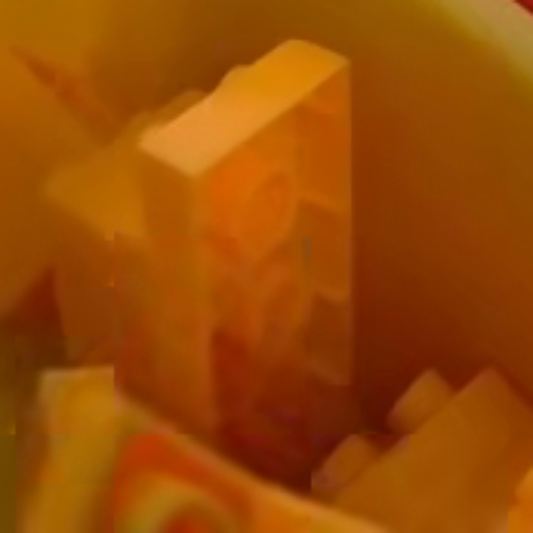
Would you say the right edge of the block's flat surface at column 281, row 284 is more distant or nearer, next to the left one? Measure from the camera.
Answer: more distant
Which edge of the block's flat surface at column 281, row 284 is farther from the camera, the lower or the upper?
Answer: the lower edge
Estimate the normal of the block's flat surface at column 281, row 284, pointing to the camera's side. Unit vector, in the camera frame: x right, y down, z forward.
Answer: x=0.74, y=0.37, z=-0.56
